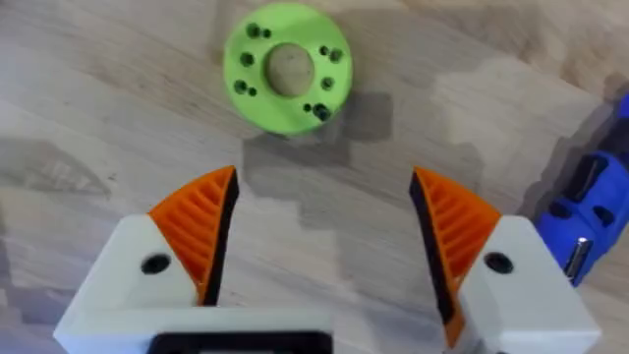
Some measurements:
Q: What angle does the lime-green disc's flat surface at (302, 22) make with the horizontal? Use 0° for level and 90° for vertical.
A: 1°.
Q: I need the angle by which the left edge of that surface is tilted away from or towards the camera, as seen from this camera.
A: 4° away from the camera.
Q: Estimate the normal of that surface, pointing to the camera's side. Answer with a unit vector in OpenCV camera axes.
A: x=-0.03, y=0.28, z=-0.96
